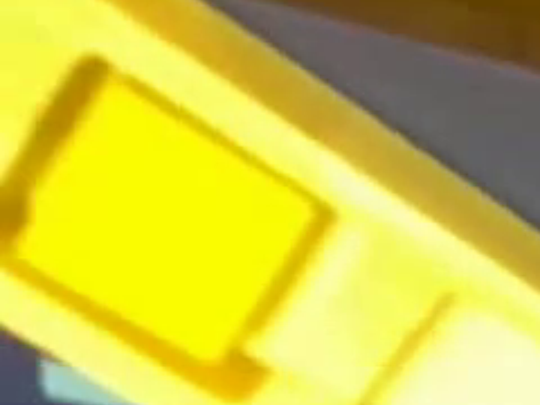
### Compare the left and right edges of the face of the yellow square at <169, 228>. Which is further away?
The left edge

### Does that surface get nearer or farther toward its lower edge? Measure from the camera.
Farther

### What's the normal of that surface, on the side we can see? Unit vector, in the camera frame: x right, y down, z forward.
[-0.49, 0.42, -0.77]

